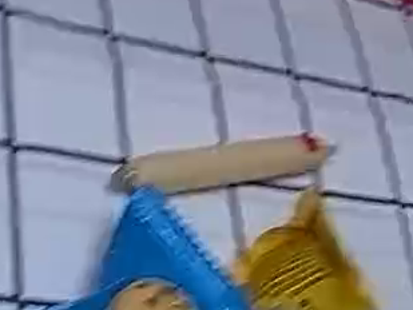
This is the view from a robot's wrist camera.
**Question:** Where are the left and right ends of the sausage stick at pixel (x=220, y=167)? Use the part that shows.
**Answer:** (x=110, y=179) and (x=330, y=154)

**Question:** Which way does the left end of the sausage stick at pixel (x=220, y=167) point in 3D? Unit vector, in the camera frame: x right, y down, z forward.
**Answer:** x=-0.78, y=0.07, z=-0.62

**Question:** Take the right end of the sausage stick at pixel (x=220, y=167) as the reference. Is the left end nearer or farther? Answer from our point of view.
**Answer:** Nearer.

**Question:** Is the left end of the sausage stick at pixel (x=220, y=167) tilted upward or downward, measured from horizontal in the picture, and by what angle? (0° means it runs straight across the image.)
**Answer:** 6° downward.

